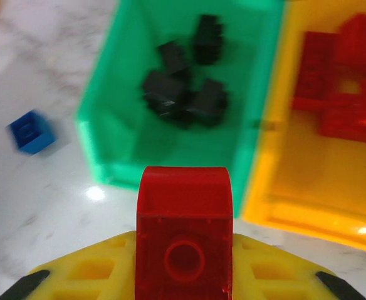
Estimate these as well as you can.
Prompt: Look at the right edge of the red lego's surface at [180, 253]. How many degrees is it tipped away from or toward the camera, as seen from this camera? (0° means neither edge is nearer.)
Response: 2° toward

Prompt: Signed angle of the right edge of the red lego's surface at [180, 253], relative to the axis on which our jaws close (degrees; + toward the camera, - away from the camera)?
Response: 1

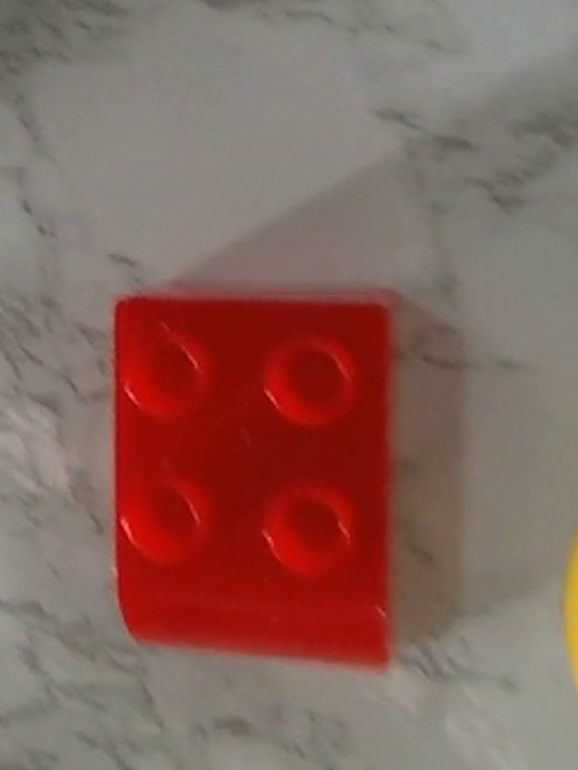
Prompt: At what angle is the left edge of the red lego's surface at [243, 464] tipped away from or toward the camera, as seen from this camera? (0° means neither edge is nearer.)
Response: 13° away

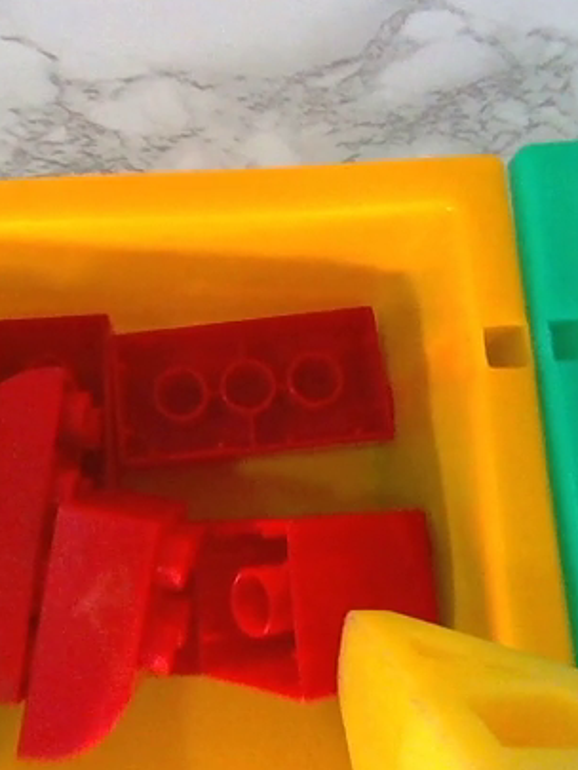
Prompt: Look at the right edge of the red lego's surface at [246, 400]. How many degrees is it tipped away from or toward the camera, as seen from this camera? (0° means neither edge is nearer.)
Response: 1° away

